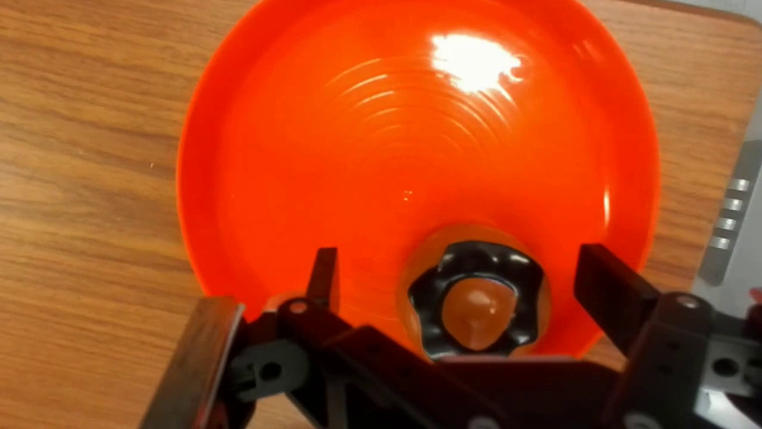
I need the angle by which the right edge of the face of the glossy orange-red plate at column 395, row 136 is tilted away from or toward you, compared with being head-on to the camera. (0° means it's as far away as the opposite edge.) toward by 2°
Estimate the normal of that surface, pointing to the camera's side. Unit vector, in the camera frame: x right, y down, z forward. (-0.06, 0.15, -0.99)
